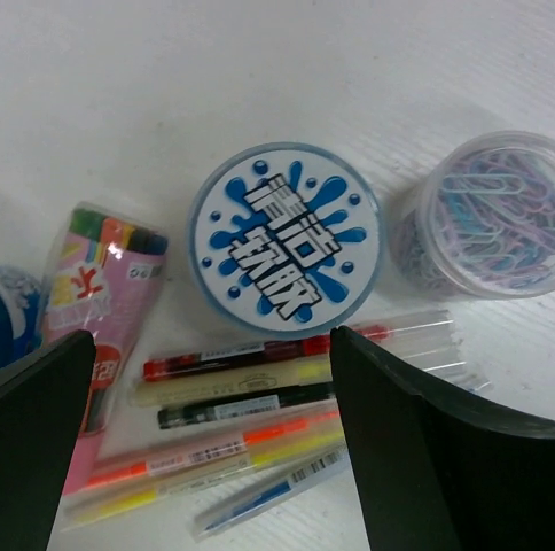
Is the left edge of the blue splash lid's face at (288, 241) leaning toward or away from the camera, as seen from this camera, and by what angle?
2° toward the camera
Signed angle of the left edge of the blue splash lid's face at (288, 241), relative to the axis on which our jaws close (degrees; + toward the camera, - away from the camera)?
-6
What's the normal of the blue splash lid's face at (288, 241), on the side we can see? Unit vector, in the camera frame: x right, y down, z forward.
[0.00, 0.01, -1.00]
